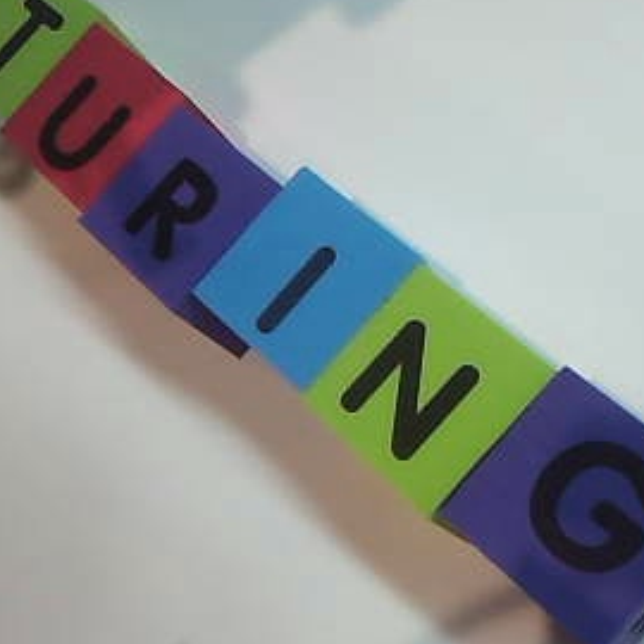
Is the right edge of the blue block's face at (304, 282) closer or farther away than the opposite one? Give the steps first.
Normal (right, down, forward): [-0.34, -0.31, -0.89]
Result: Closer.
